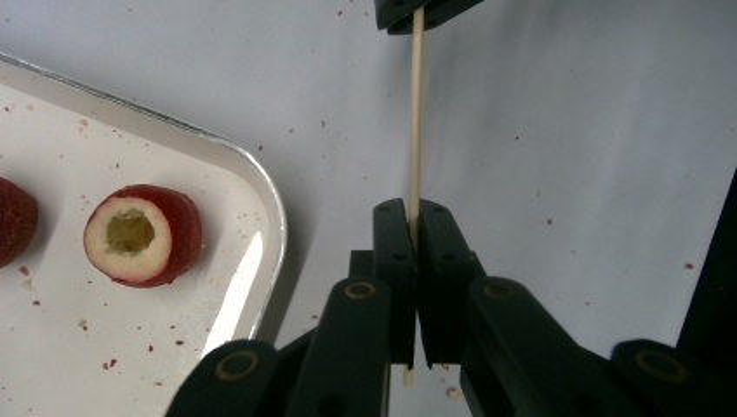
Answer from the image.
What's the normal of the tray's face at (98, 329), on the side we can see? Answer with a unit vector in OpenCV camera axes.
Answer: x=0.03, y=-0.02, z=-1.00
